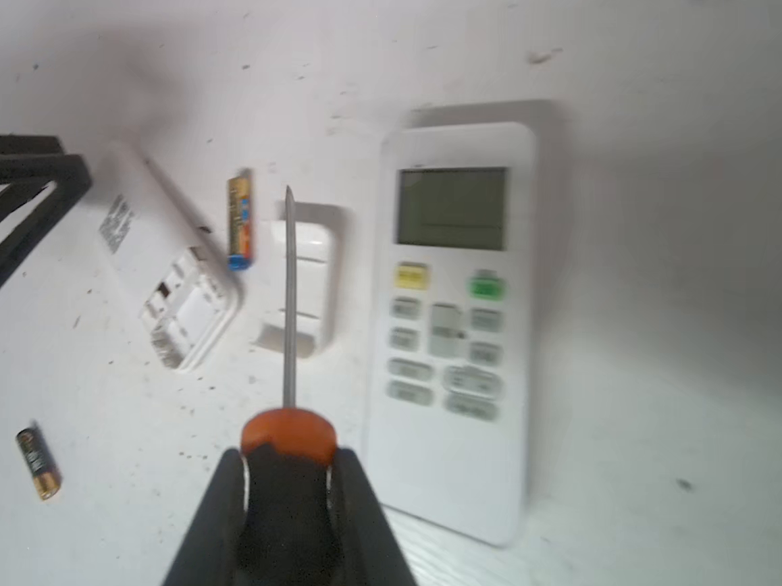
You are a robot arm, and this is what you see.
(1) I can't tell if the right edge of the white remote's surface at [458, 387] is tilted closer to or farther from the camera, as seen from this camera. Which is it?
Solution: Closer.
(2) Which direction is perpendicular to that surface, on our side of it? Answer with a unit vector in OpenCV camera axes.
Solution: (-0.33, 0.00, -0.94)
